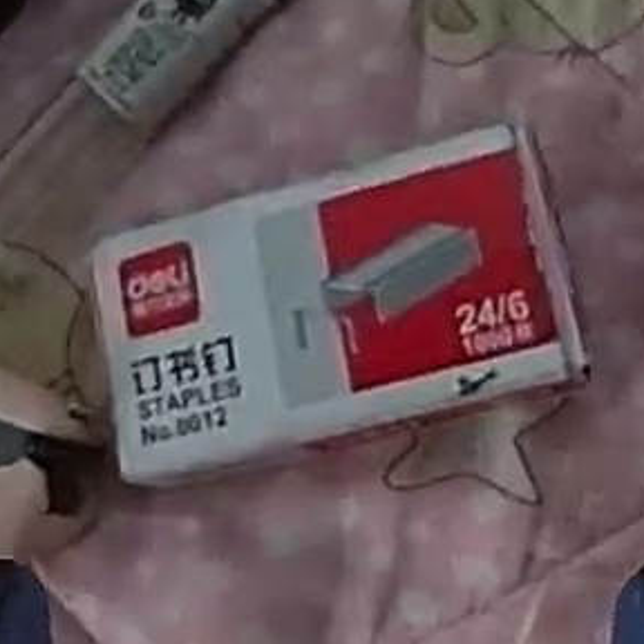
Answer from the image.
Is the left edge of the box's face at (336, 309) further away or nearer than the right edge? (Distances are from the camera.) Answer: further away
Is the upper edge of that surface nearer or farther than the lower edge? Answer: farther
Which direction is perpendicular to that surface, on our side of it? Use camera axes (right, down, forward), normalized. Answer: (-0.33, -0.17, -0.93)
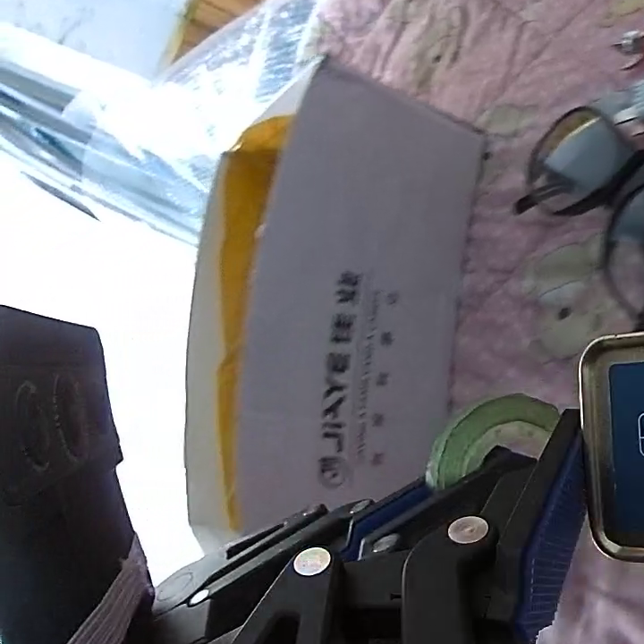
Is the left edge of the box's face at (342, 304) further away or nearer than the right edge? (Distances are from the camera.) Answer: nearer
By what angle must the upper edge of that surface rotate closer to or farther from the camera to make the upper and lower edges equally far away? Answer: turn it 1° farther from the camera
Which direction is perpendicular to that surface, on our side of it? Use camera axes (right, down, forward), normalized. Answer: (0.39, 0.04, -0.92)
